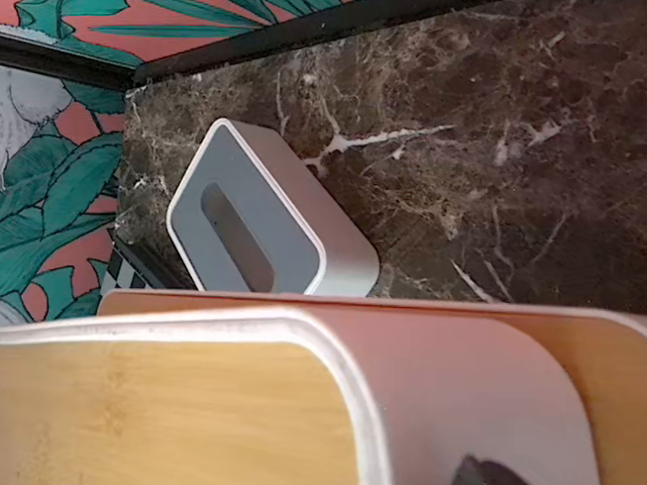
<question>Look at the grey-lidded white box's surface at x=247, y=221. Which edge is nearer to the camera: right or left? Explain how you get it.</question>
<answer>Normal (right, down, forward): (-0.68, -0.06, -0.73)
Result: the right edge</answer>
